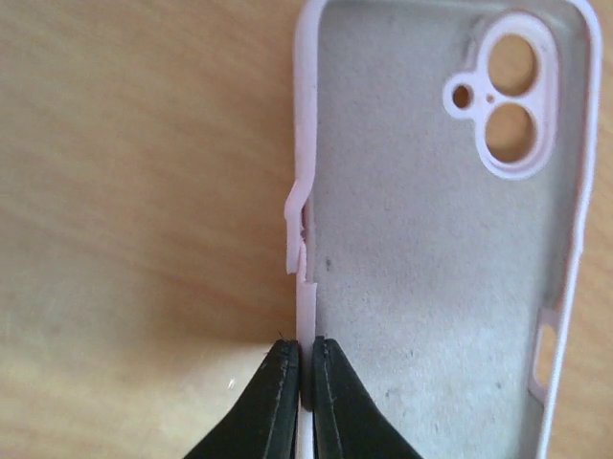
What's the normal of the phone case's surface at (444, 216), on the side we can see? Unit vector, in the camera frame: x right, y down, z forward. (0.22, 0.21, -0.95)
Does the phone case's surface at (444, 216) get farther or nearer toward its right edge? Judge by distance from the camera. Farther
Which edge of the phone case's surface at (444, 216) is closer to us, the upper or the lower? The upper edge
